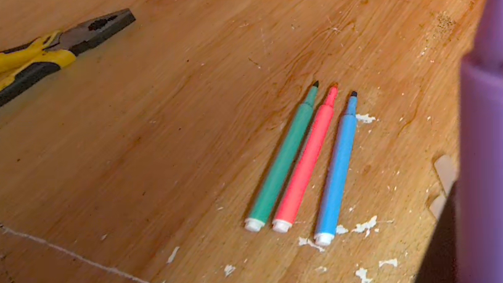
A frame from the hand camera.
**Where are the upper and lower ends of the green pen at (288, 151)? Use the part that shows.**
(318, 82) and (253, 232)

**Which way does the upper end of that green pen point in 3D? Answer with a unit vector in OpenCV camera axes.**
(0.37, -0.89, 0.27)

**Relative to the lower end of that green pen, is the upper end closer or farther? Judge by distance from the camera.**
farther

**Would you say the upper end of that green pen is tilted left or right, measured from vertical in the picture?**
right

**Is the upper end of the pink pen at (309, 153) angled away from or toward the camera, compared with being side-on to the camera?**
away from the camera

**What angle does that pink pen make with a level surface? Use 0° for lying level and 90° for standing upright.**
0°

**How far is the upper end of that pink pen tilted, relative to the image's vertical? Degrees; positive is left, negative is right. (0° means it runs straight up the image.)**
-21

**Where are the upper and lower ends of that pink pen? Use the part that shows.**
(335, 85) and (279, 232)

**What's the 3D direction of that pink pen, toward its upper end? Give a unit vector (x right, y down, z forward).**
(0.35, -0.88, 0.31)

